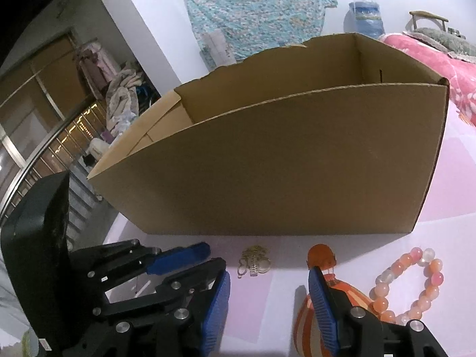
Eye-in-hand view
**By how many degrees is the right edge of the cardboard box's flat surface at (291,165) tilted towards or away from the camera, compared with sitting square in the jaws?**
Towards by 10 degrees

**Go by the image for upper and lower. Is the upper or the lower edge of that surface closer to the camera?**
Upper

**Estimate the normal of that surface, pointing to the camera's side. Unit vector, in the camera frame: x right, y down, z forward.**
x=-0.25, y=0.74, z=-0.63

